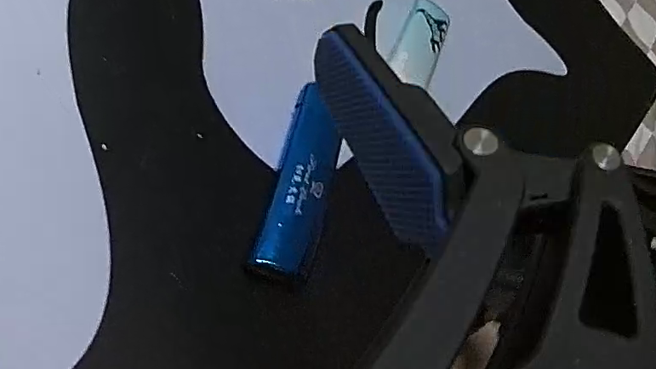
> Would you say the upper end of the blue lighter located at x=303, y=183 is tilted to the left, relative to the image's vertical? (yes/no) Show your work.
Ends: upper x=323, y=84; lower x=276, y=279
Result: No
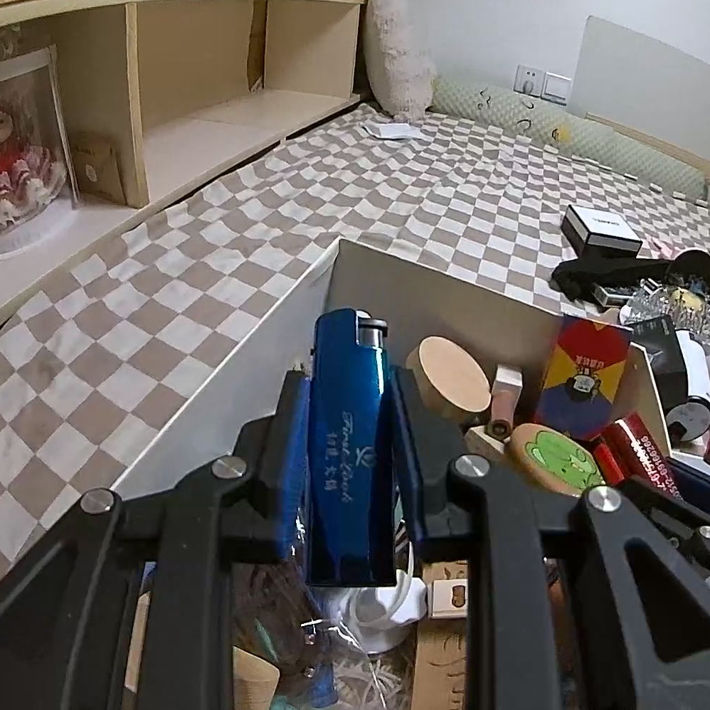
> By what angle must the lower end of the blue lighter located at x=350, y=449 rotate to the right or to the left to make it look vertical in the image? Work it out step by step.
Ends: lower x=352, y=587; upper x=349, y=309
Result: Turn it 1 degree left
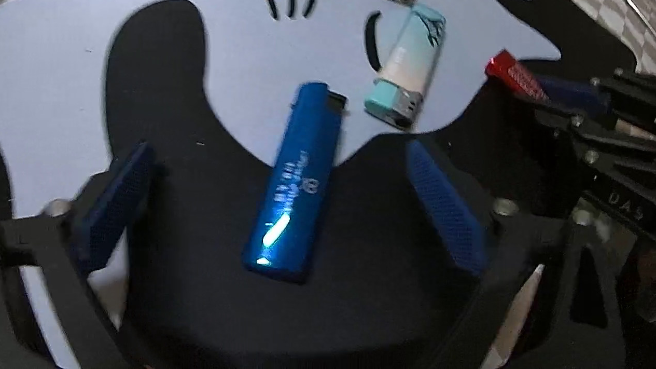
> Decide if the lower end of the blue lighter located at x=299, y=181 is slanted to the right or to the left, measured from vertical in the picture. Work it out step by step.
Ends: lower x=271, y=277; upper x=324, y=83
Result: Left
